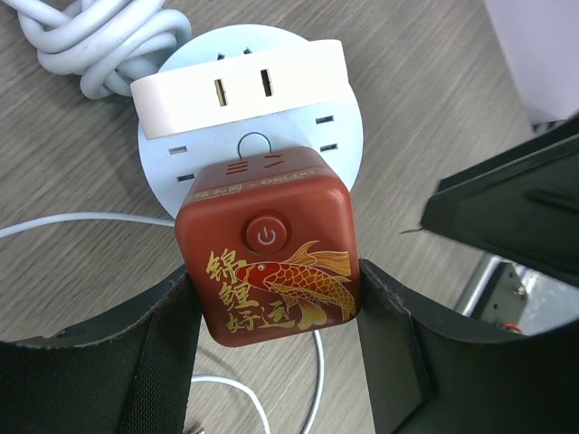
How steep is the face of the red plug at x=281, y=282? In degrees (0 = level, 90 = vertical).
31°
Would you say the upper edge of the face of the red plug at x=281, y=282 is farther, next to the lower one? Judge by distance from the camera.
no
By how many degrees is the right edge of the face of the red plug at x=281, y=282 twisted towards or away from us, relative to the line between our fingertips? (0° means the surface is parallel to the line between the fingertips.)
away from us by 5°
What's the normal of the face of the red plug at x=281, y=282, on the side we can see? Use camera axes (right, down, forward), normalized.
x=0.09, y=0.34, z=-0.93
